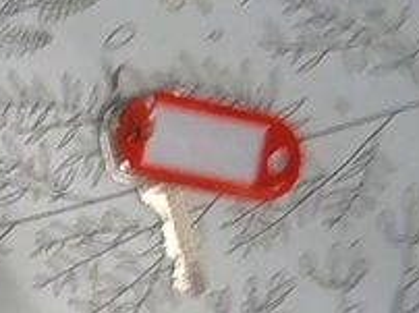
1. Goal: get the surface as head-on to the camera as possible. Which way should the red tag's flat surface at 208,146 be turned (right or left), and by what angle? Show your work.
Normal (right, down, forward): (0.38, 0.00, -0.92)
Result: turn it 22 deg left
